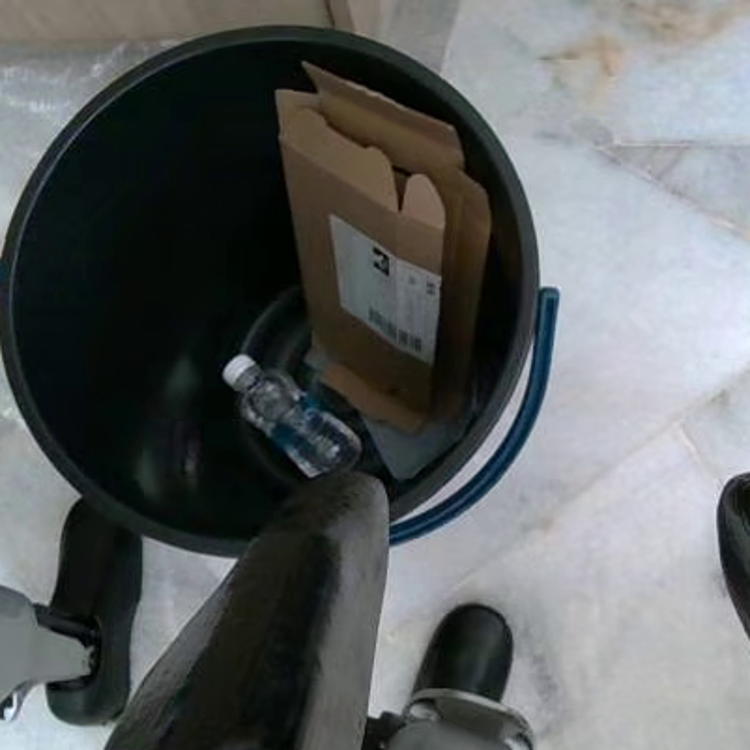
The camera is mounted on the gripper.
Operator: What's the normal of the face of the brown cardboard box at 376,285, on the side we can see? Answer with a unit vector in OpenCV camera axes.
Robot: (-0.64, 0.68, -0.37)
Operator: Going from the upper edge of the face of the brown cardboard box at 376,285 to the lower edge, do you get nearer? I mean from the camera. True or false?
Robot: False
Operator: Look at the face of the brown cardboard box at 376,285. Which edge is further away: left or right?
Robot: The left edge
